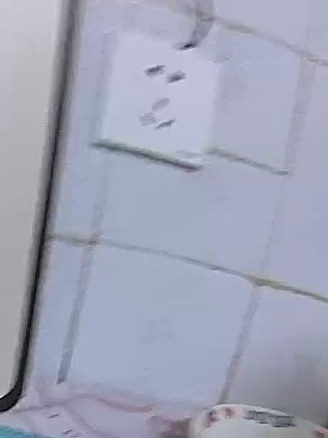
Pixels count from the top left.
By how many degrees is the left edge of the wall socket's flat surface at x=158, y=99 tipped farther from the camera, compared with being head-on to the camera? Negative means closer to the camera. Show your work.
Normal (right, down, forward): x=0.33, y=0.17, z=-0.93
Result: -19
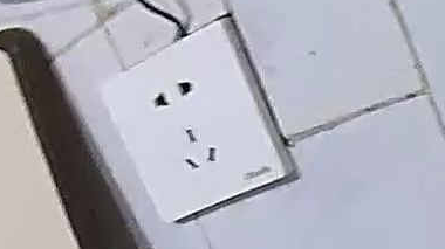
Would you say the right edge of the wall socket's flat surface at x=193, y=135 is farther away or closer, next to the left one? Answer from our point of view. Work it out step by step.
Normal (right, down, forward): x=-0.58, y=0.27, z=-0.77
Result: closer
